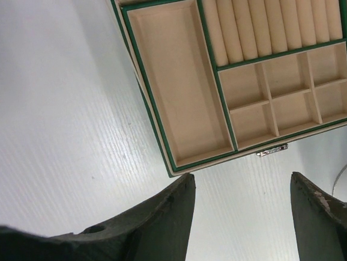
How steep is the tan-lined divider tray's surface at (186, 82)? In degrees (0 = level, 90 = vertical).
6°.
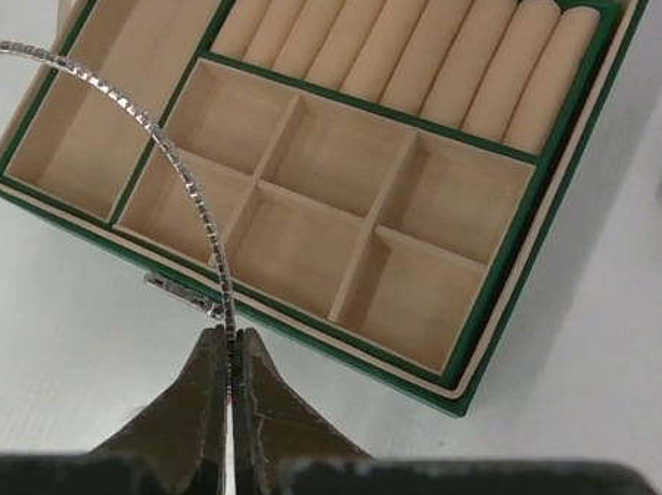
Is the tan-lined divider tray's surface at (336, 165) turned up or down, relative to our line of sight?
Up.
